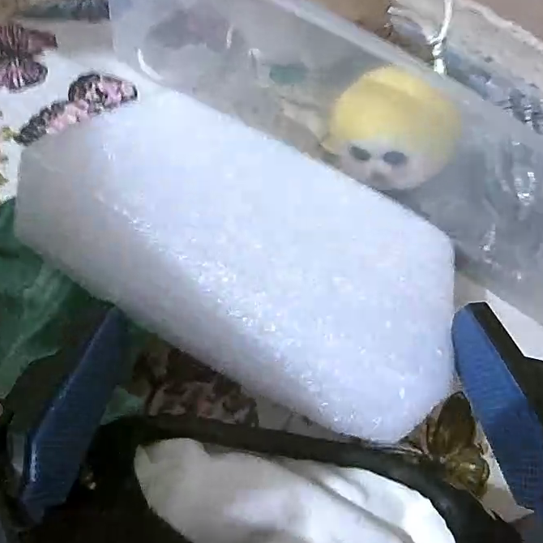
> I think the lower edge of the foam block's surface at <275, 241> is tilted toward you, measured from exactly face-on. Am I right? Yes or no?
yes
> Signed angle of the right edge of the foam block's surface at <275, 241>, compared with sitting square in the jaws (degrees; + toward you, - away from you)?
-20
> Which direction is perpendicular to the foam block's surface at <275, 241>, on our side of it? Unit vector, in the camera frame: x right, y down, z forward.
[0.32, -0.64, -0.70]
